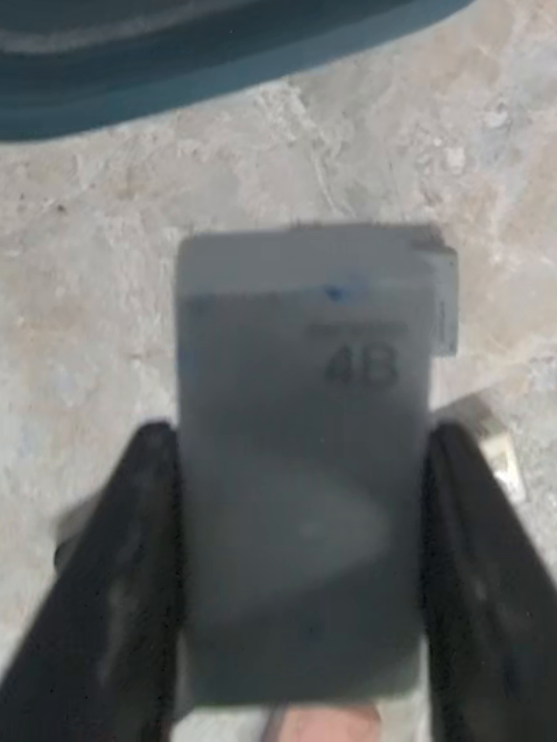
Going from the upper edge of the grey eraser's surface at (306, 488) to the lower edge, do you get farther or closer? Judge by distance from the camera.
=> Farther.
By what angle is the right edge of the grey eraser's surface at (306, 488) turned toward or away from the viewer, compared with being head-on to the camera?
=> 3 degrees away.
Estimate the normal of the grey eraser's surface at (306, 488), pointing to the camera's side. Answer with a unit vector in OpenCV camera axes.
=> [0.02, 0.49, -0.87]
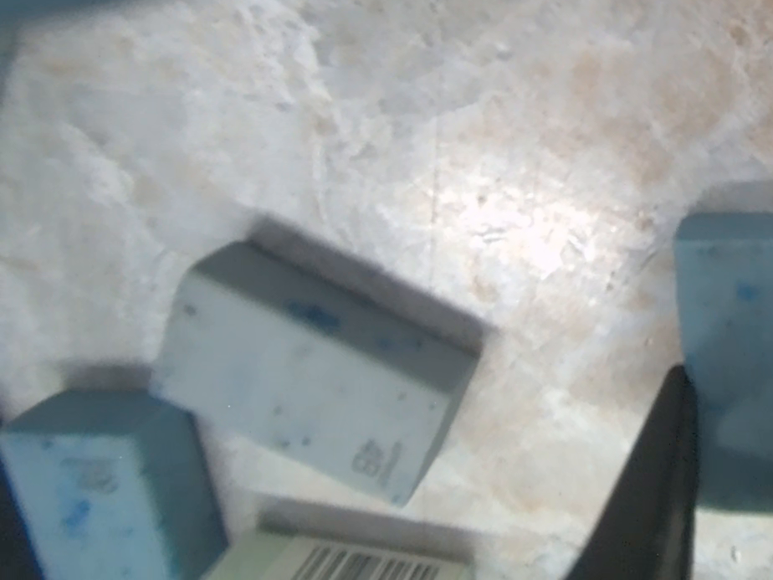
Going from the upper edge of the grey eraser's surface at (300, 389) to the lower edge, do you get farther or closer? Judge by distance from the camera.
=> Farther.
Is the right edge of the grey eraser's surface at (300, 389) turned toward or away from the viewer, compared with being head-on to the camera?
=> Toward.
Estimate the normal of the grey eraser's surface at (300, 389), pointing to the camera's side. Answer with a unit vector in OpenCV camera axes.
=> [-0.51, 0.48, -0.71]
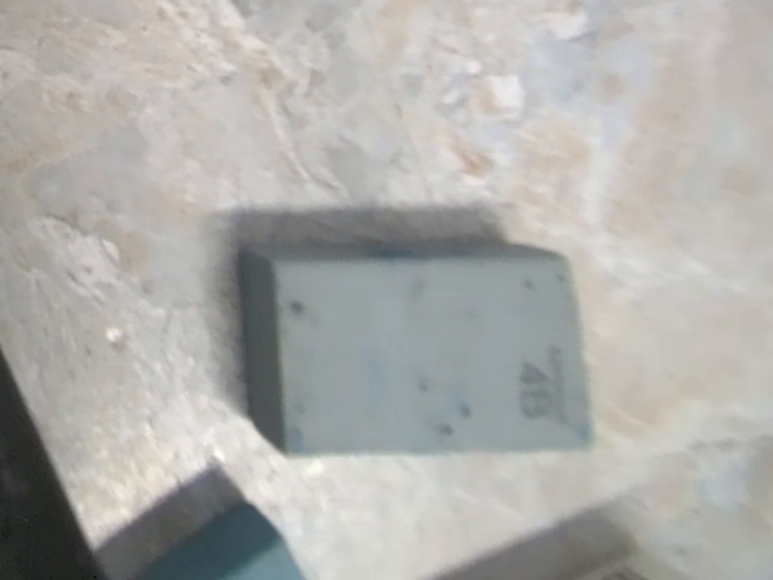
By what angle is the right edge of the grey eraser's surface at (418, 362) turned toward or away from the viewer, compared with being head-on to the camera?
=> 37 degrees away.
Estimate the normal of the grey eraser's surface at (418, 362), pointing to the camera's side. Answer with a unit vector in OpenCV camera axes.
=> [0.57, 0.20, -0.79]
